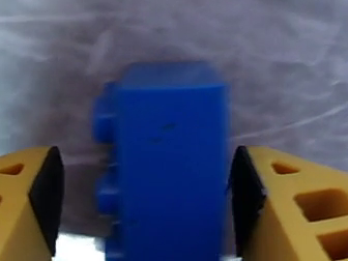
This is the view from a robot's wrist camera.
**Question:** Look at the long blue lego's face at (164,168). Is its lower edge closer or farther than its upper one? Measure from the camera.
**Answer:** farther

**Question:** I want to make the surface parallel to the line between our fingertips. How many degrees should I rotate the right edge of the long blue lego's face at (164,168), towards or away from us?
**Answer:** turn it 1 deg away from us

